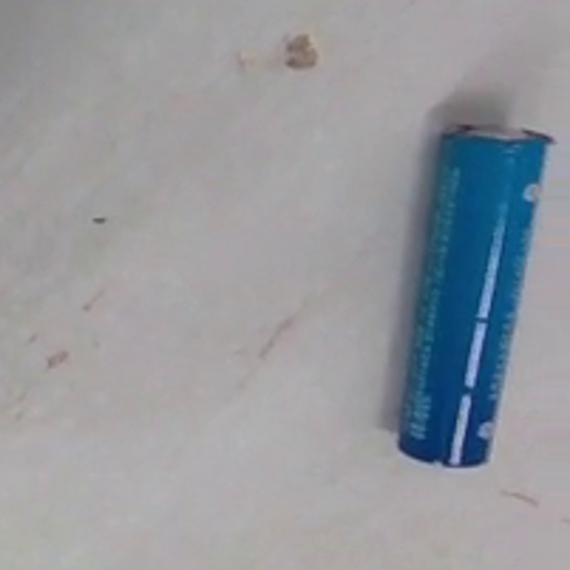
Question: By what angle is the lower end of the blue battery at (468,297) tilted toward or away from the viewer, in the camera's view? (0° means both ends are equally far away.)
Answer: Away by 18°.

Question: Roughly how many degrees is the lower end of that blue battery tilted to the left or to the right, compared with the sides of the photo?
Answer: Left by 10°.

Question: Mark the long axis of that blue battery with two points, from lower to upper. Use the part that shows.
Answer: (438,463) and (498,126)

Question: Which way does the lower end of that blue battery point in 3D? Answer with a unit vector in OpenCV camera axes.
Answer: (-0.09, 0.95, 0.30)

